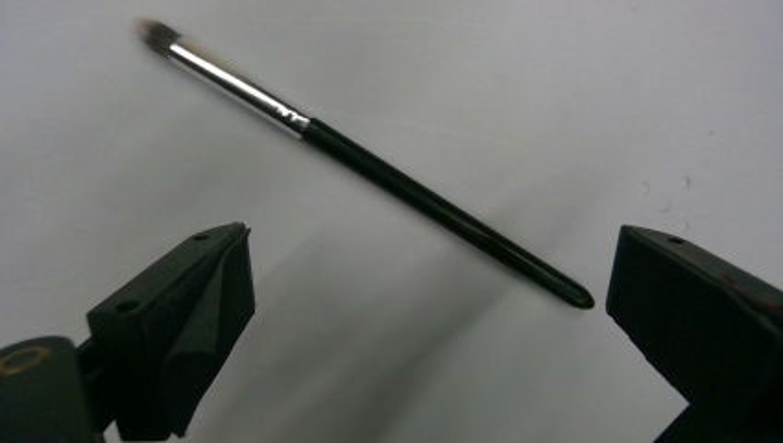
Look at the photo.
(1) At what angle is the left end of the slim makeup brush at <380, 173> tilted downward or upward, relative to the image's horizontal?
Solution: Upward by 32°
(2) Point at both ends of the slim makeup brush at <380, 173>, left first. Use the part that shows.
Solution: <142, 27> and <593, 305>
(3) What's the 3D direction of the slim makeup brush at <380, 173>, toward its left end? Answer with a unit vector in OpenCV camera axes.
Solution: x=-0.85, y=-0.51, z=-0.11
